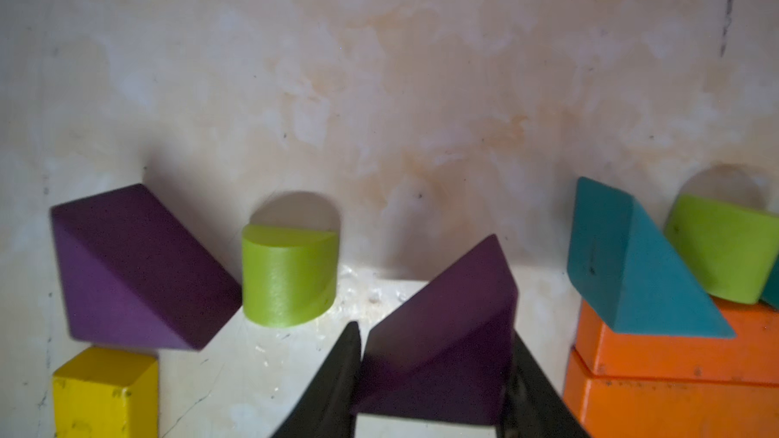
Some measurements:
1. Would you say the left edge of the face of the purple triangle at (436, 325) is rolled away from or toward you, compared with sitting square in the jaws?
Away from me
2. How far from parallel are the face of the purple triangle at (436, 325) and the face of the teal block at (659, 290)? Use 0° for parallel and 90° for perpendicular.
80°
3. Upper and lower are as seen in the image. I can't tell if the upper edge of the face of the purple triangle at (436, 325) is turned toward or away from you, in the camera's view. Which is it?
Away from me
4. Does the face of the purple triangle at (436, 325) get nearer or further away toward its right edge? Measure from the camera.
Nearer
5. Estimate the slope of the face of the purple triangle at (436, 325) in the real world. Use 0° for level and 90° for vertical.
81°
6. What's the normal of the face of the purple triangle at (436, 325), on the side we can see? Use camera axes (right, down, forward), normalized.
[-0.62, -0.71, -0.34]
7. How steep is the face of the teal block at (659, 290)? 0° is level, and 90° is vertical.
2°
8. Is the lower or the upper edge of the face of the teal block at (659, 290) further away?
The lower edge
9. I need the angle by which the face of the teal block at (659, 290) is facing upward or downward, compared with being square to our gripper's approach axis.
Upward by 19°
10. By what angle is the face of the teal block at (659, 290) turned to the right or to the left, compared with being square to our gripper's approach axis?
To the right by 2°
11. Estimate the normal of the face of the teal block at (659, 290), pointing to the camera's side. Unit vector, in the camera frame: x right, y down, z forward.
[-0.06, 0.27, -0.96]
